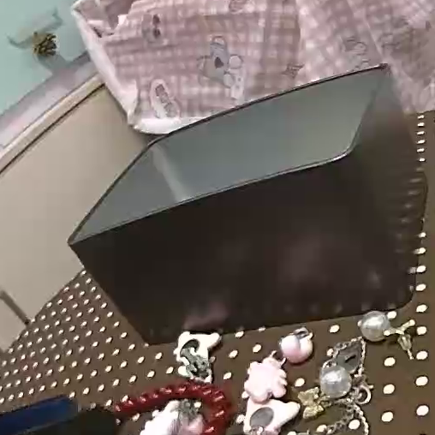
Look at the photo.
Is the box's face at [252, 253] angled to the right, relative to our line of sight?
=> No
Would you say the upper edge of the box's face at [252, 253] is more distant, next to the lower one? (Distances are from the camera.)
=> No
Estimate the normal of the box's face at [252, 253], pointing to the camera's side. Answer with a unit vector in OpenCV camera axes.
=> [-0.36, 0.59, -0.73]
